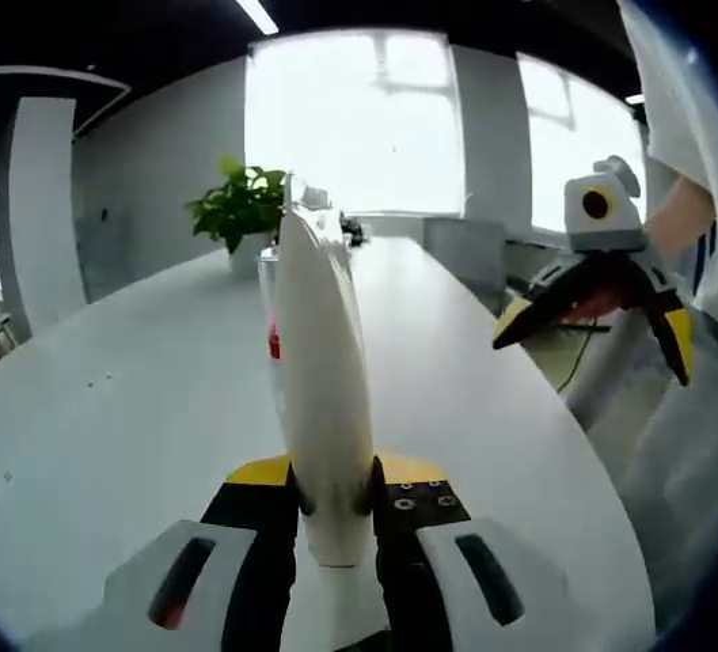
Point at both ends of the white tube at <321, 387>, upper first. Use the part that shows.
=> <301, 205> and <343, 566>
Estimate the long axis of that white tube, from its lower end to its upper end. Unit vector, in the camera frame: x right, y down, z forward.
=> (-0.08, -0.98, -0.19)
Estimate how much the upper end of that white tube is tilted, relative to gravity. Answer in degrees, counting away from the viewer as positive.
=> 13
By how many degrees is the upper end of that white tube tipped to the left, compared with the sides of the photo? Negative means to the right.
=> 7
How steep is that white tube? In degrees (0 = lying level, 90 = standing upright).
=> 77°
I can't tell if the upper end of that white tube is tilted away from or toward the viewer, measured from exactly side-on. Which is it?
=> Toward the viewer
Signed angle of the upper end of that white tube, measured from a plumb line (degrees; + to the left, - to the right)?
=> 3
